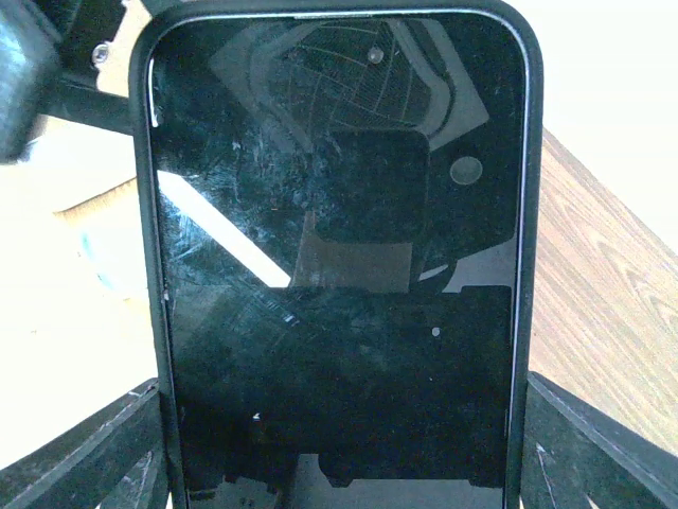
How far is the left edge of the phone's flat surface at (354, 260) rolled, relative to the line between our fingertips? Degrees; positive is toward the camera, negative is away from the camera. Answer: 0
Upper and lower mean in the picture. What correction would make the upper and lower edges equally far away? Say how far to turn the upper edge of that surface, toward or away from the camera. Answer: turn it away from the camera by 10 degrees
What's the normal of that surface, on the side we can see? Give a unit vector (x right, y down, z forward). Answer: x=-0.01, y=0.16, z=-0.99
